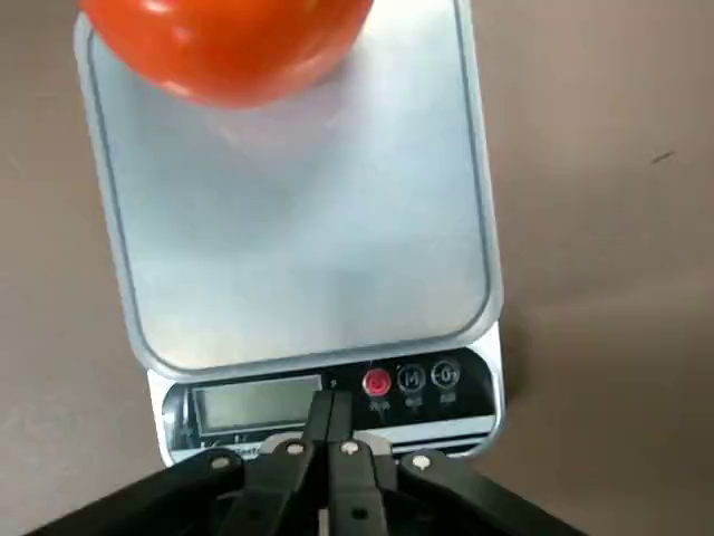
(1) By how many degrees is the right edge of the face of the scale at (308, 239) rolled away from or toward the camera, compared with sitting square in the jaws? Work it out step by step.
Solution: Normal (right, down, forward): [0.01, 0.06, -1.00]
Line between the fingertips: [1.00, 0.00, -0.02]
Result: Away by 2°
